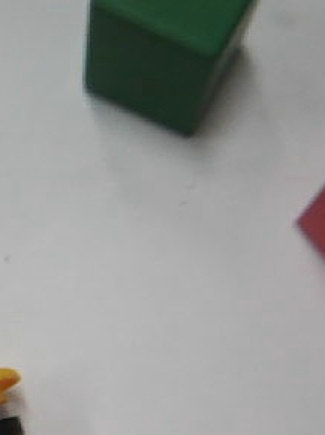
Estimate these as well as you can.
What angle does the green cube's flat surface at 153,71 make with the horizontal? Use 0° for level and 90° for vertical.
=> 86°.
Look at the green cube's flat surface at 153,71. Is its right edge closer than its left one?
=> Yes.
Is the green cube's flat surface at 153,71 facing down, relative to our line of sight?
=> Yes.
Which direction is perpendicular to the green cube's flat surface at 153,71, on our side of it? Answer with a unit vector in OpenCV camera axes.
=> [-0.35, 0.81, -0.47]
